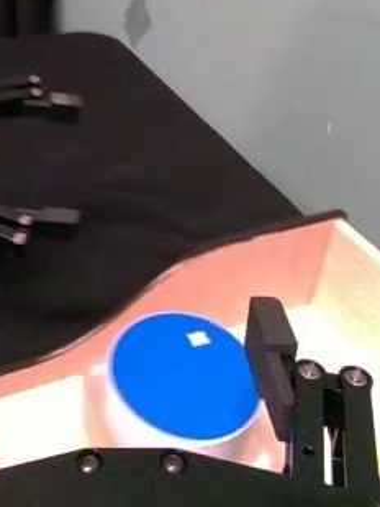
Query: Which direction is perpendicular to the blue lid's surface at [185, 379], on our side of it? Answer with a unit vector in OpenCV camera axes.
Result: x=0.10, y=-0.80, z=-0.60
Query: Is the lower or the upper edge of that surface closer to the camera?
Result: the lower edge
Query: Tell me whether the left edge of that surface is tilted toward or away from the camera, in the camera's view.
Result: toward the camera
